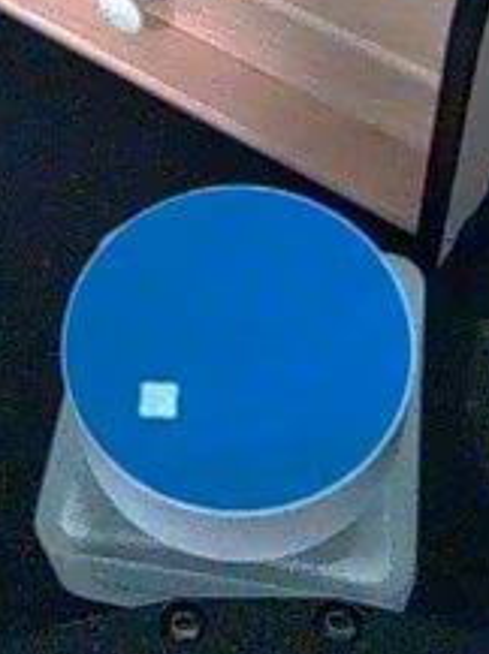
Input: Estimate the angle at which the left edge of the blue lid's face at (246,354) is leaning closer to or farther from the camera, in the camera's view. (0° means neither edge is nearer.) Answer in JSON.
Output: {"direction": "farther", "degrees": 3}
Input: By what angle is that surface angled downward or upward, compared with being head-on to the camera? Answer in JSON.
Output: {"direction": "up", "degrees": 25}
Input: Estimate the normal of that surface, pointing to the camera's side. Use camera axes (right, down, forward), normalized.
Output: [-0.05, -0.44, -0.90]
